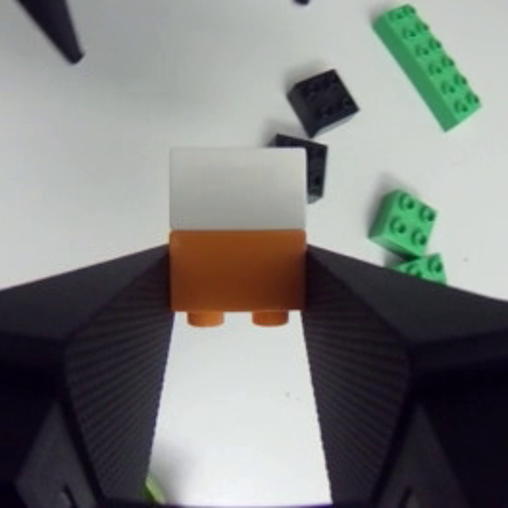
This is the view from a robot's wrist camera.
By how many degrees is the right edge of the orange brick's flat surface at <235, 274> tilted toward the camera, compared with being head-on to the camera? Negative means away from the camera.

-2

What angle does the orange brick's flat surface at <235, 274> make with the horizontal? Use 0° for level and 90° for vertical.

13 degrees

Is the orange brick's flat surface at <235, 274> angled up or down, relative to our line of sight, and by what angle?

Down by 7 degrees

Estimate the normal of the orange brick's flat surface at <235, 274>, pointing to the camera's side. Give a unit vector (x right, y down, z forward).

x=0.07, y=0.08, z=-0.99

